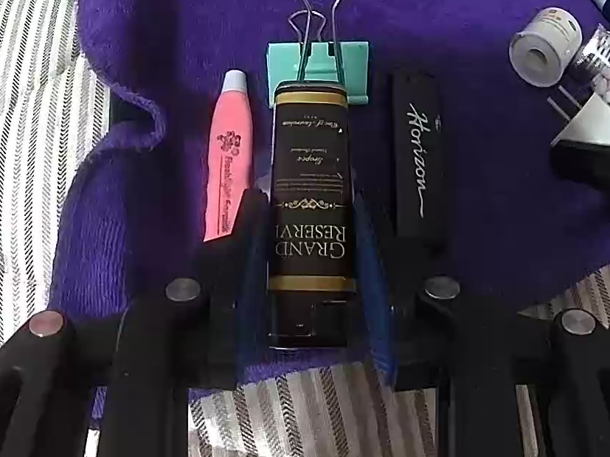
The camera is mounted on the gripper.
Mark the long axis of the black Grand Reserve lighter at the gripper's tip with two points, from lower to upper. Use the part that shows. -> (315, 347) and (304, 82)
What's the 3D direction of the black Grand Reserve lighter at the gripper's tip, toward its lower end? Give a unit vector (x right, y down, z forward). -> (0.03, 0.97, -0.26)
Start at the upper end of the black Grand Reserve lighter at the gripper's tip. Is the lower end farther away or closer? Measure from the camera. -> Closer.
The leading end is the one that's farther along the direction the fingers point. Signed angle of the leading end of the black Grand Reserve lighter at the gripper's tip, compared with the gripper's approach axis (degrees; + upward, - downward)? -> 42
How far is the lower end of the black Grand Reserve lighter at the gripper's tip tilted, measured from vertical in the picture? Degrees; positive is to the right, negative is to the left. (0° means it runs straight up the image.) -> 2
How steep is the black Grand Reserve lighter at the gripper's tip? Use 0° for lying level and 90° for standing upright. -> 2 deg.
